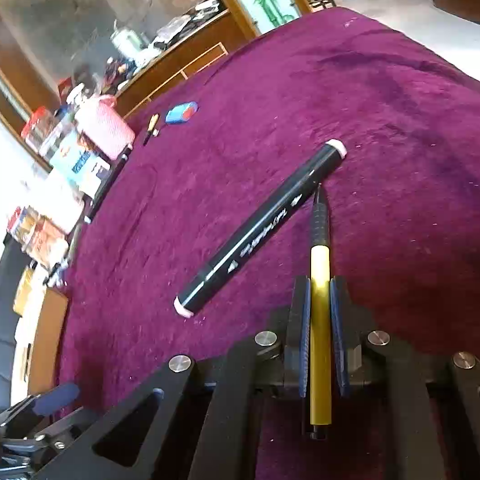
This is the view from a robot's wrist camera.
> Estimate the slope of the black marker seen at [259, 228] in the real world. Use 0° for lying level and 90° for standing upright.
5°
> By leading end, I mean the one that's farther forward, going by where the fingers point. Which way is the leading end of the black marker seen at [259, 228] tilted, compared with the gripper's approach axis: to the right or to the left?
To the right
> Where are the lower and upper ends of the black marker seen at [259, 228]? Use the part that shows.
[177, 313] and [343, 144]
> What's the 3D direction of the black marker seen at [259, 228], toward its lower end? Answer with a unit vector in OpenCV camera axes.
x=-0.70, y=0.71, z=-0.05
